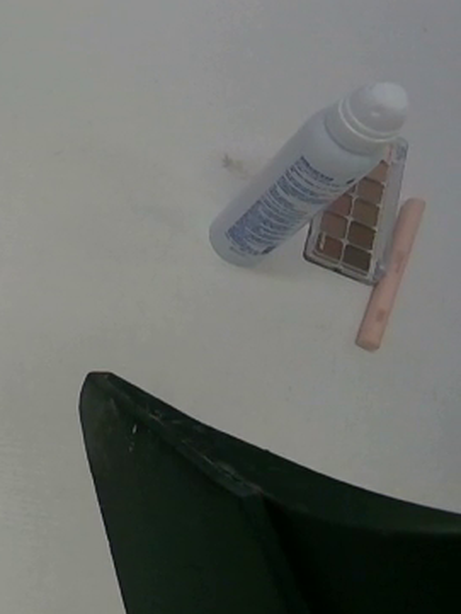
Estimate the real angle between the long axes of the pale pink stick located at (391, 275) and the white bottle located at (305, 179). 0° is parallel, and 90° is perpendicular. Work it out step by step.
Ends: lower (366, 349); upper (417, 199)
Axis, upper to lower (right, down, forward): [-0.31, 0.79, -0.53]
Other ends: right (401, 88); left (223, 258)
Other axis, left to right: [0.46, -0.41, -0.79]
Result: 87 degrees

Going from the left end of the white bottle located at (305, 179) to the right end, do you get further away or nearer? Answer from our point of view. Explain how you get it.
Ends: right (401, 88); left (223, 258)
Axis, left to right (right, down, forward): [0.46, -0.41, -0.79]
Result: Nearer

